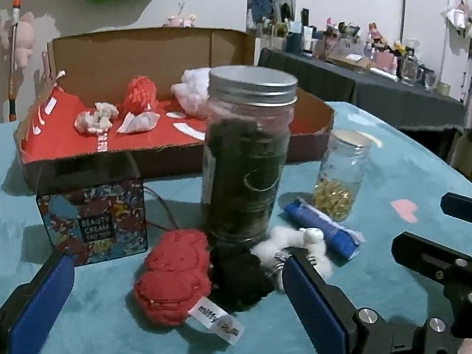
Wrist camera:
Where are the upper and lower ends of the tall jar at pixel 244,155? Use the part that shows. 254,66 and 230,244
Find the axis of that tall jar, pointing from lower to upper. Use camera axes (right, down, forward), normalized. [0.12, -0.86, -0.49]
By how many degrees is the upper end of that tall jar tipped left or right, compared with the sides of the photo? 8° right
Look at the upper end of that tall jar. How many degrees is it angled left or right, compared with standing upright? 0°
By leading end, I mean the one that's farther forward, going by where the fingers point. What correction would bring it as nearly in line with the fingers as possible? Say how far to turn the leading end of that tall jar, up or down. turn it 75° up
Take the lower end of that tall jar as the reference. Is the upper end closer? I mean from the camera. yes
